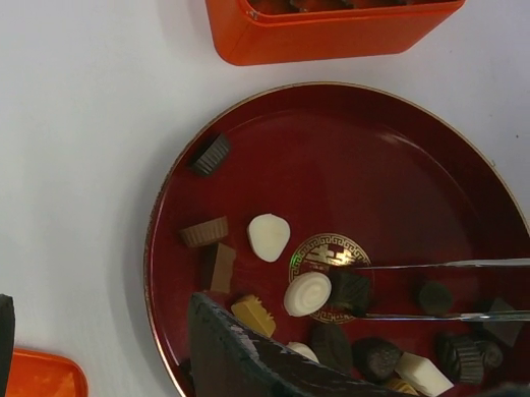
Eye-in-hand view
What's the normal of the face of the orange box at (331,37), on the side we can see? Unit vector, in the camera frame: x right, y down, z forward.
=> [0.21, 0.95, -0.24]
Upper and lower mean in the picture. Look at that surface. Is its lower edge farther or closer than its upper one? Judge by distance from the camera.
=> farther
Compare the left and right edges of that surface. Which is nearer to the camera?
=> the left edge
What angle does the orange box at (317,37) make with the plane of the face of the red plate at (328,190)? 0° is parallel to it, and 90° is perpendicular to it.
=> 0 deg
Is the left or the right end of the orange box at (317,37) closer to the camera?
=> the left end
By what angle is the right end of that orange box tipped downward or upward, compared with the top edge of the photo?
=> 2 deg upward
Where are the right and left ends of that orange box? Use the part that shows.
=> (455,31) and (204,41)
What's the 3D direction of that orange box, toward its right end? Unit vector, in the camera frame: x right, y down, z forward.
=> [0.89, -0.07, 0.45]
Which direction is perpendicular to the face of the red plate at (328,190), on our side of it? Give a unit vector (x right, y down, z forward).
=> [0.42, -0.27, -0.87]
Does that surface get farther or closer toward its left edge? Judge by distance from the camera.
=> closer
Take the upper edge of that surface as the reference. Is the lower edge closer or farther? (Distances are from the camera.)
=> closer
